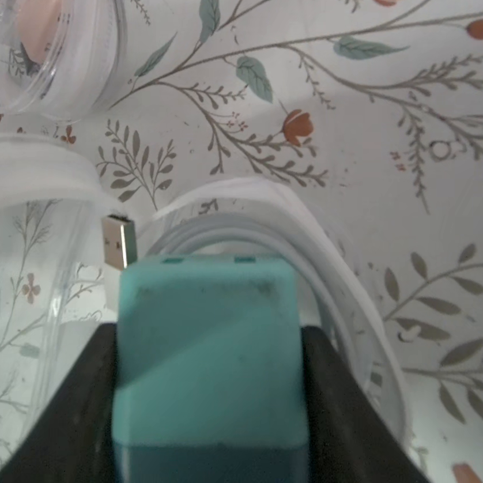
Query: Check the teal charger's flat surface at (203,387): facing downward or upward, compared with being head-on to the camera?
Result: down
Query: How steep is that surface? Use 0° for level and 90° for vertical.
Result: 30 deg
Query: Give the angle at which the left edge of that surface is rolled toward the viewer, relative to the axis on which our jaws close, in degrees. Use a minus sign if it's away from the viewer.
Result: -1
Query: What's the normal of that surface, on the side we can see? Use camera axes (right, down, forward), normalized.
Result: [0.06, 0.09, -0.99]
